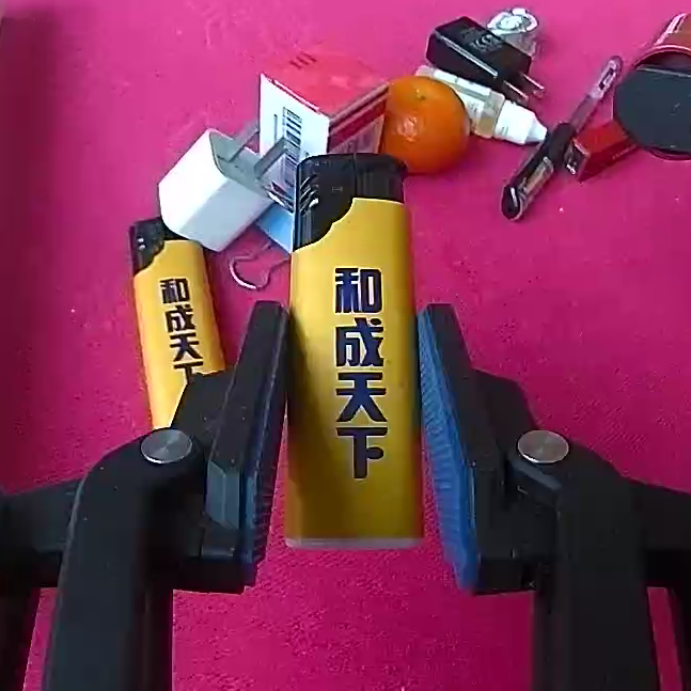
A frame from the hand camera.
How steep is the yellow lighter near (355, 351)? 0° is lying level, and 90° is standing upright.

14°

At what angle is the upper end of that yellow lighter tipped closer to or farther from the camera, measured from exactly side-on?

farther by 17°

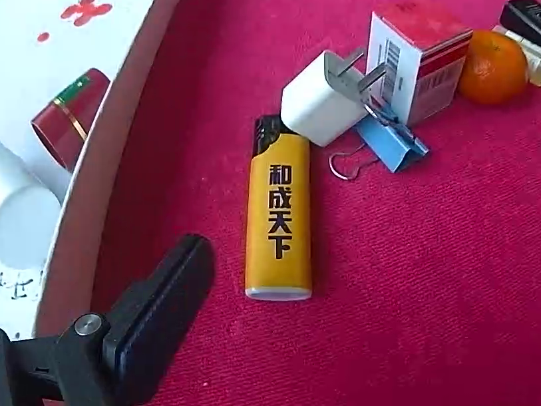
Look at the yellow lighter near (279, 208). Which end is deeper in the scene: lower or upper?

upper

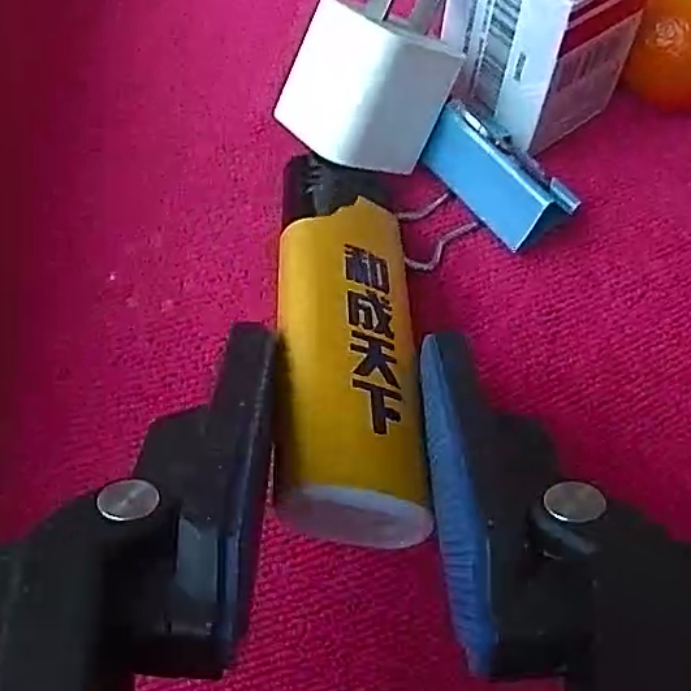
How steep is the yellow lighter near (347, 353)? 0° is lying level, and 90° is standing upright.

11°

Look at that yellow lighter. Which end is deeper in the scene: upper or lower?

upper

